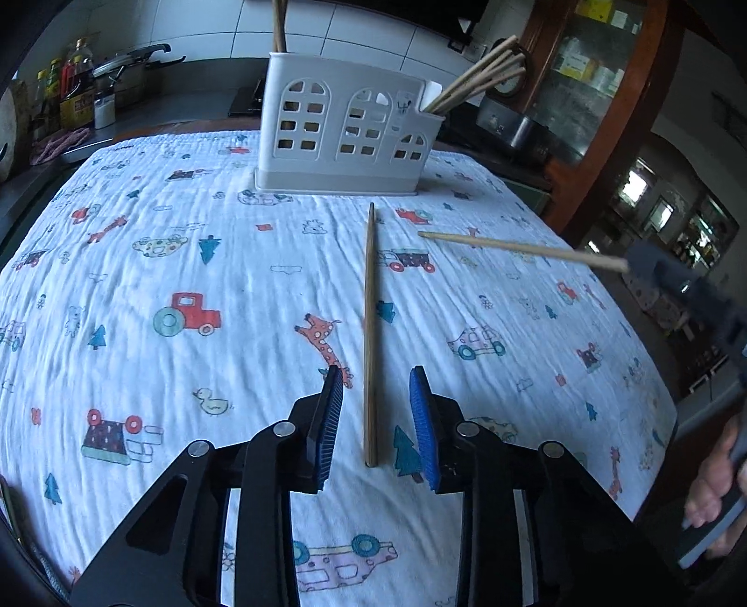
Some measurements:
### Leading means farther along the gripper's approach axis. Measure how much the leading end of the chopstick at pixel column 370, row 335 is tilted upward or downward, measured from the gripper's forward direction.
34 degrees upward

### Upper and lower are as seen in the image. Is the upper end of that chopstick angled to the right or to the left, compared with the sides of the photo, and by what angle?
0 degrees

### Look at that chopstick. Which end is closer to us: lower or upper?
the lower end

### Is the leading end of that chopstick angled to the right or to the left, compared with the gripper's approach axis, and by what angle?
0 degrees

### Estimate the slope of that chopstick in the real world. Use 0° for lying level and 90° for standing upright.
1 degree

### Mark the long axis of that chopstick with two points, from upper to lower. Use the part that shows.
column 371, row 202 and column 369, row 467

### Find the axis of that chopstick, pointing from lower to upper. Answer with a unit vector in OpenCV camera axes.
[0.00, -0.76, 0.65]

